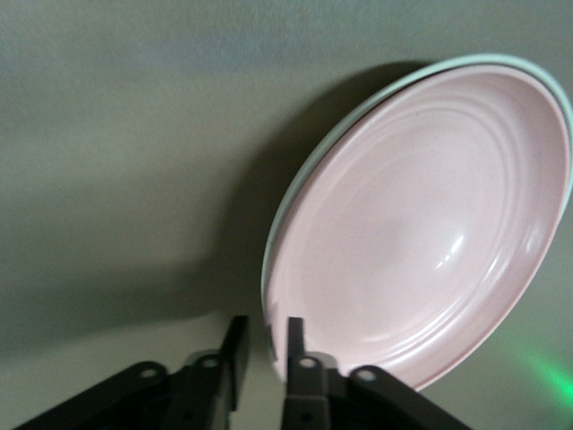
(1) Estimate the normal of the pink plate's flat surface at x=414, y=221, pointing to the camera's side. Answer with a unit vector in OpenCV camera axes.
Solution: (0.35, 0.41, -0.84)
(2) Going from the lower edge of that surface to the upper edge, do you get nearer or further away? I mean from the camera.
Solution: Nearer
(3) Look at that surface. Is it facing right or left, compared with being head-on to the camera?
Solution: Right
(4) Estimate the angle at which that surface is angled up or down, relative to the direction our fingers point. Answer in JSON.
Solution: {"direction": "down", "degrees": 22}
